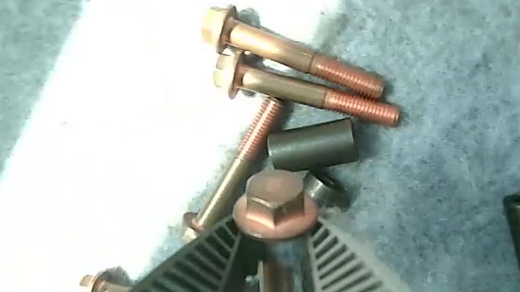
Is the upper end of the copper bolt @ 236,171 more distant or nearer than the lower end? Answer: nearer
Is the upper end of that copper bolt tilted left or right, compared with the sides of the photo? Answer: right
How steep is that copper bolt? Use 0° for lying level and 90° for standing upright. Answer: 5 deg
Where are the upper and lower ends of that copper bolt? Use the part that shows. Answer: 279,100 and 190,245
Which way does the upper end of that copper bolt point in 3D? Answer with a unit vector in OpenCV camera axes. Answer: (0.51, -0.83, -0.20)
